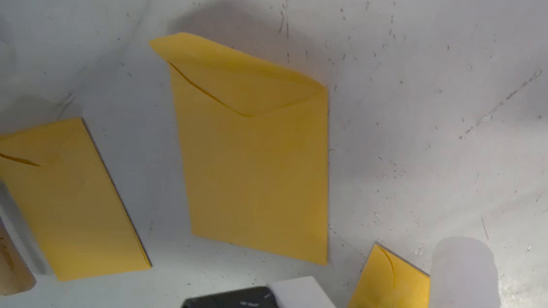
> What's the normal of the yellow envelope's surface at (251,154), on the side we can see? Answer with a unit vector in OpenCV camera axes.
x=-0.62, y=0.14, z=-0.77
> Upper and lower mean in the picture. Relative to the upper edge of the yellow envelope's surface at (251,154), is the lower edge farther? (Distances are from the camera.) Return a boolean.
true
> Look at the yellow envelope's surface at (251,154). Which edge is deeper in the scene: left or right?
left
